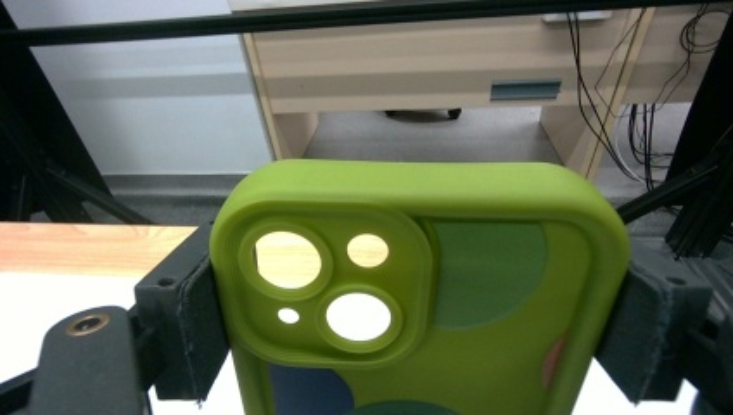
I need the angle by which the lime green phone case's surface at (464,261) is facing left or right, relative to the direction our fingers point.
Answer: 2 degrees left
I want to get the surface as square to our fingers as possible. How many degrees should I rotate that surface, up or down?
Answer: turn it 6 degrees up
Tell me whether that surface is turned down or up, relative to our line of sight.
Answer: down
